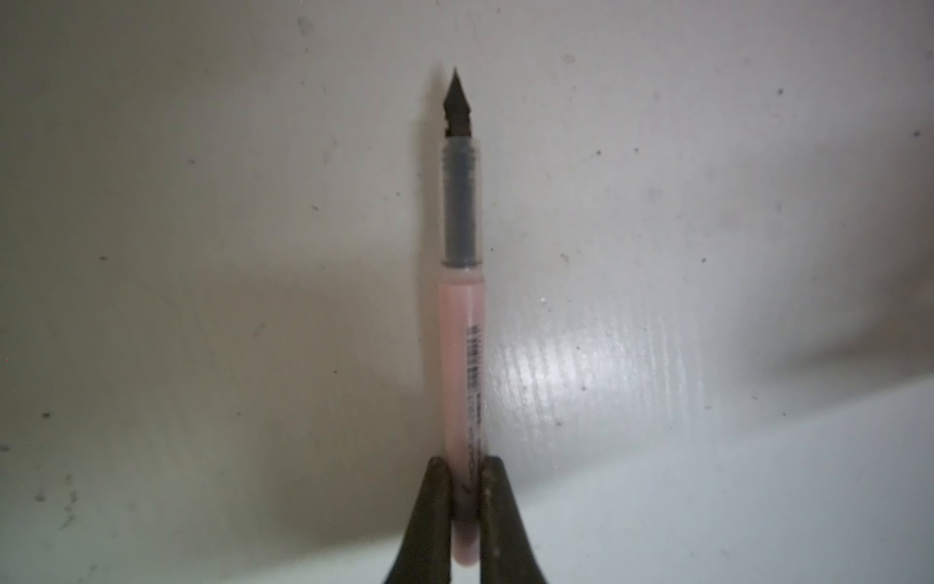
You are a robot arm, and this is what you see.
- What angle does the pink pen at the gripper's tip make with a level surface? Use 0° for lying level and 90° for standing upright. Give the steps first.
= Ends: upper 459,70; lower 466,565
Axis, lower to upper (right, down, forward): [-0.01, -0.98, -0.17]
Up: [0.13, 0.19, -0.97]
Result: 1°
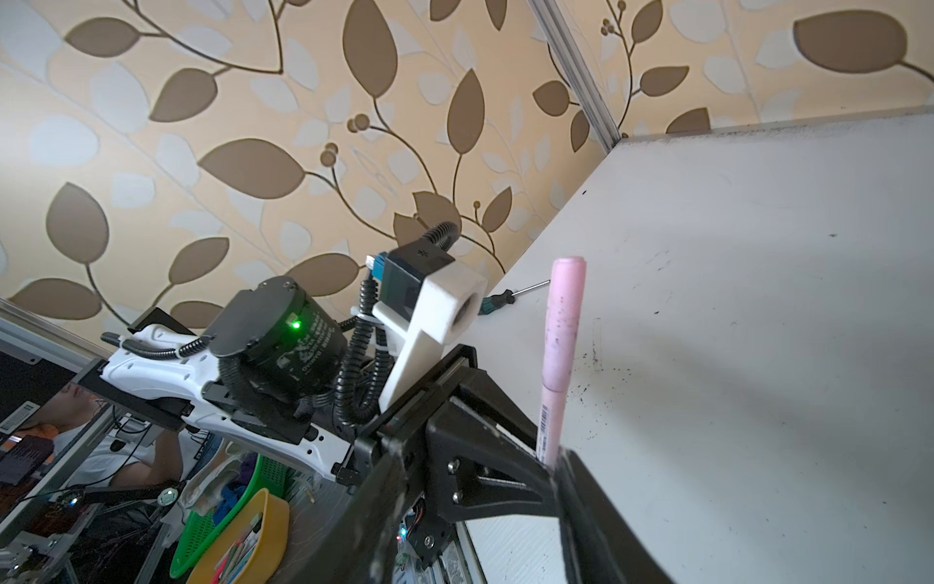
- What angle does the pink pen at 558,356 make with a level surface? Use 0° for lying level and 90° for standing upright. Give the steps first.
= Ends: upper 569,256; lower 546,466
Axis, lower to upper (right, down, forward): [-0.02, -0.90, -0.44]
Up: [-0.64, -0.61, -0.47]
Result: 50°
